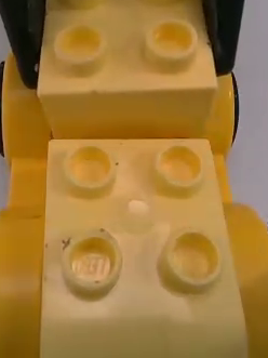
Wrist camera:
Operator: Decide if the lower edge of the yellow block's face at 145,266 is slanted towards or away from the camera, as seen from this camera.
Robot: Towards the camera
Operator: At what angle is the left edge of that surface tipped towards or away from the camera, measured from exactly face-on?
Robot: 4° towards the camera
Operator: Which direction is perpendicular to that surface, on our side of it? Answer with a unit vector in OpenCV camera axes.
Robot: [0.05, -0.45, -0.89]
